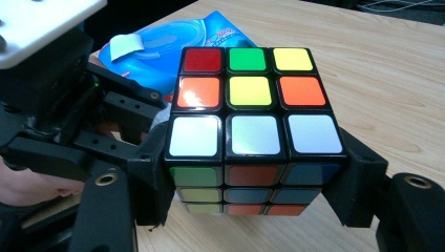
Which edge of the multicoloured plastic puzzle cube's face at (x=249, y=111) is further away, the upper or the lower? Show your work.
Normal (right, down, forward): [0.02, -0.51, -0.86]
Result: upper

